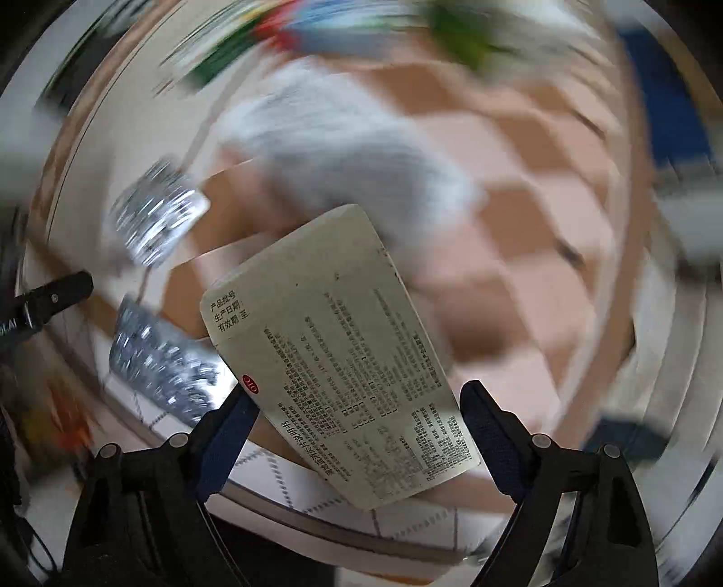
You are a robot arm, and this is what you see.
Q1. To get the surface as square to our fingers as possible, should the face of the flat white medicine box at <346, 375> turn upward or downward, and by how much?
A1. turn it 1 degree up

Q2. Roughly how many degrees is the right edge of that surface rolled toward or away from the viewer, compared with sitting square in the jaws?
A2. 2 degrees away

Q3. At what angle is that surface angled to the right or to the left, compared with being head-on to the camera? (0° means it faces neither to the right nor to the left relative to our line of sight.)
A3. 0 degrees

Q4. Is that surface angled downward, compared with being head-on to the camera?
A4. yes

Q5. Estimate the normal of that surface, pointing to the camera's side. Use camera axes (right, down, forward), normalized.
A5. x=0.05, y=0.24, z=-0.97

